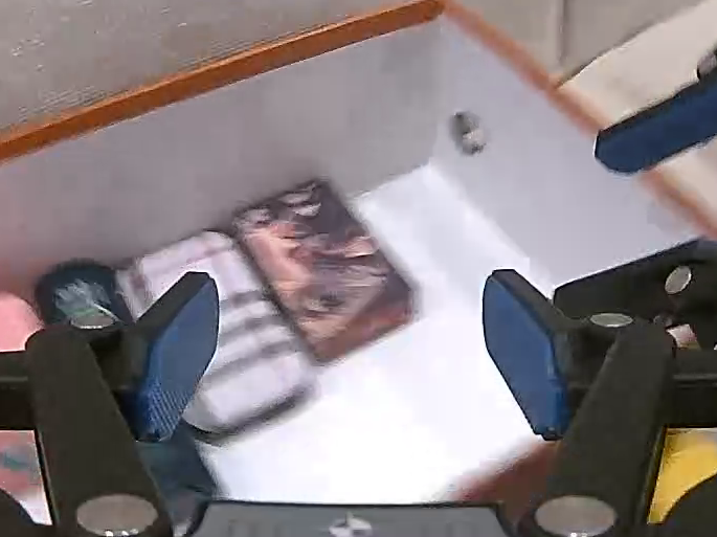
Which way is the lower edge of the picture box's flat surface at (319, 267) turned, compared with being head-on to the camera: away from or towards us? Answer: Towards us
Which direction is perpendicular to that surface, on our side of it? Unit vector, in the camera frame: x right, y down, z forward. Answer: x=0.02, y=-0.62, z=-0.79
